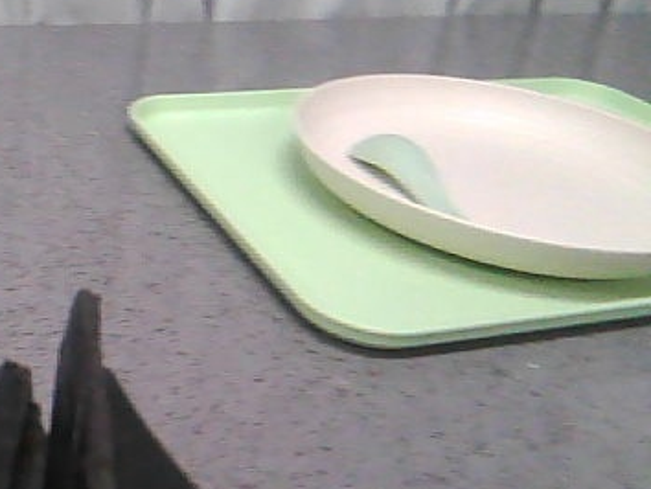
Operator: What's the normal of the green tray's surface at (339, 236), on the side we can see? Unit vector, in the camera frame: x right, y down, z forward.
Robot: x=0.20, y=-0.87, z=-0.46
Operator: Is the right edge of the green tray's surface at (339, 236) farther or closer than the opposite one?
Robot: Farther
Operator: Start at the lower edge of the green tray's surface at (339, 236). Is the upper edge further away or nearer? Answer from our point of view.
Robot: Further away
